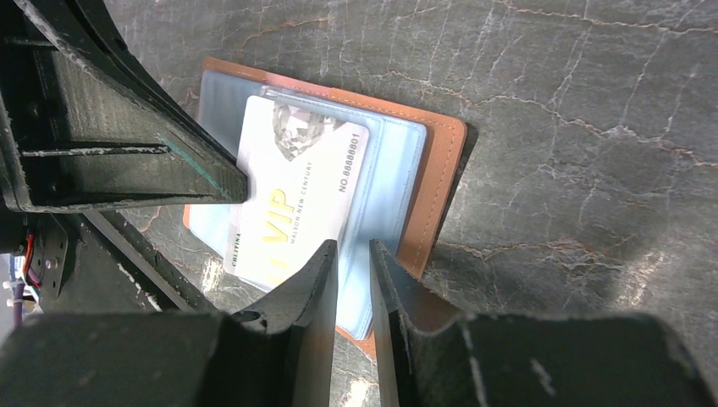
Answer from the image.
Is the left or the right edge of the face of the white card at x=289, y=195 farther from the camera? Left
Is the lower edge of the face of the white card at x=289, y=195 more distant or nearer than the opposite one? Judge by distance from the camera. More distant
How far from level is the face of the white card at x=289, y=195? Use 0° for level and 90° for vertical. 20°
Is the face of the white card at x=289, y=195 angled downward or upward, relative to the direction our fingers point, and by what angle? Up by 40°
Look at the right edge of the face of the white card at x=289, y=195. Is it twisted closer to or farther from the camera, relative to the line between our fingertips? Closer
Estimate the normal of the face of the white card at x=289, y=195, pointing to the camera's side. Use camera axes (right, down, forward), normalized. x=-0.25, y=0.17, z=-0.95
